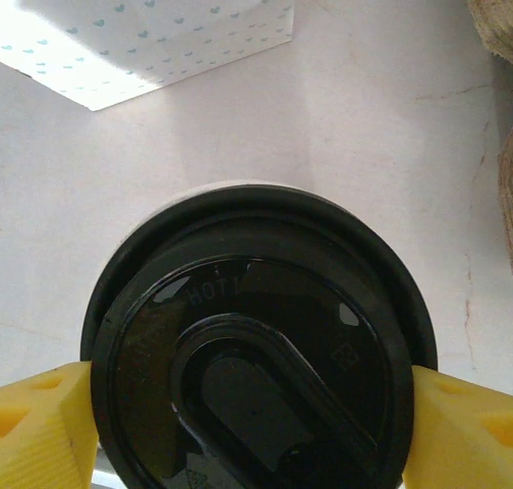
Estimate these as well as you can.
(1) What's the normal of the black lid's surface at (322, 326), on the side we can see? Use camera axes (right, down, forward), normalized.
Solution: x=-0.02, y=0.00, z=-1.00
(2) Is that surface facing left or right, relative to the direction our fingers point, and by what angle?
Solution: Left by 3°
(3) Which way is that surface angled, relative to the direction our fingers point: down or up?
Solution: Up
